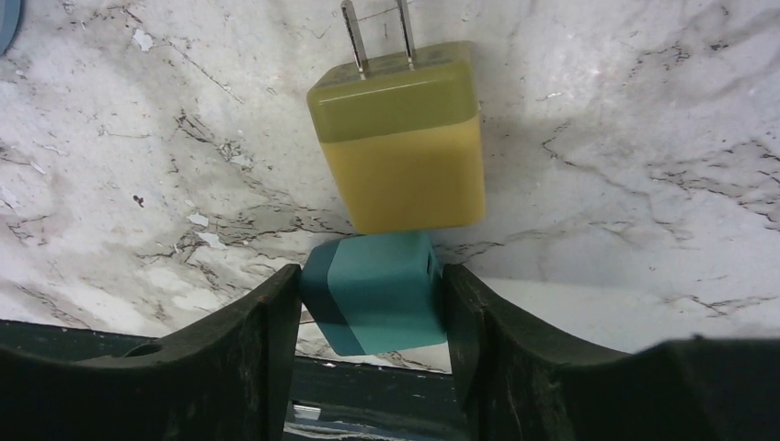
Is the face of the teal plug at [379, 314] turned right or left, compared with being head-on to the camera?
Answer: Left.
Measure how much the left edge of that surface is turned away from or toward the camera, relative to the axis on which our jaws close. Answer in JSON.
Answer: {"direction": "away", "degrees": 7}
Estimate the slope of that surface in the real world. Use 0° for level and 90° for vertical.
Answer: 4 degrees.
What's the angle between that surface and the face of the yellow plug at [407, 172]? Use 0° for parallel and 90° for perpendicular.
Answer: 6 degrees.
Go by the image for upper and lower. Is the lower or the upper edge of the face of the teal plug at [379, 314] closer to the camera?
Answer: Upper.
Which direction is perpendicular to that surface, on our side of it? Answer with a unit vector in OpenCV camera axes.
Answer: (-0.11, 0.54, -0.83)
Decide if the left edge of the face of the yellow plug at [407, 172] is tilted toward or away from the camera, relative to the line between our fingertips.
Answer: Away.
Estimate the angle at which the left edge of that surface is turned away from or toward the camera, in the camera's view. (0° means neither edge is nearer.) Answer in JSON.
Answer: {"direction": "away", "degrees": 7}
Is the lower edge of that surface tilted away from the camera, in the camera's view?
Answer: Yep.
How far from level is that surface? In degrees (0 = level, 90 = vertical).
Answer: 4 degrees.
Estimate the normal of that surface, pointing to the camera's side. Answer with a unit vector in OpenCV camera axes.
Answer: (-0.14, 0.62, -0.77)
